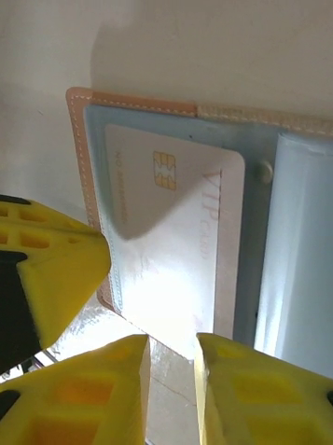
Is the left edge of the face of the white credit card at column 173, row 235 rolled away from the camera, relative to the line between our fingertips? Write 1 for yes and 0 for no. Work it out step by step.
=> Normal (right, down, forward): [-0.68, 0.40, -0.62]
Line between the fingertips: [1.00, 0.01, -0.01]
Result: 1
